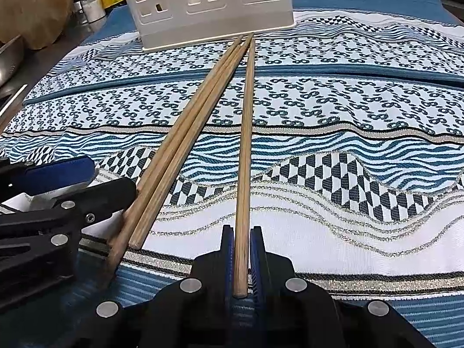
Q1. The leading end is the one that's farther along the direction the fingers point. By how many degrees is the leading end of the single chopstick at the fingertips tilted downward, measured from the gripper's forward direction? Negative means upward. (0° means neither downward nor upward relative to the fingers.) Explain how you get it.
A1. Ends: upper (251, 36); lower (237, 298)
Axis, lower to upper (right, down, forward): (0.07, -0.80, 0.60)
Fingers: (0.02, -0.28, 0.96)
Result: -37

